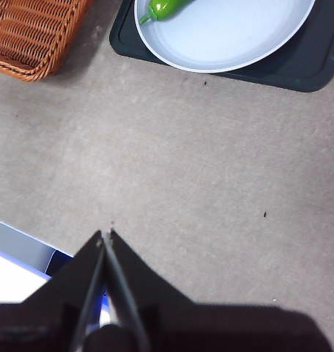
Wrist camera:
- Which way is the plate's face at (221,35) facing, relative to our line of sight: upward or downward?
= up
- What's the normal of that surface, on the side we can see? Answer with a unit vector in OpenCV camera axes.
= x=-0.16, y=-0.19, z=-0.97
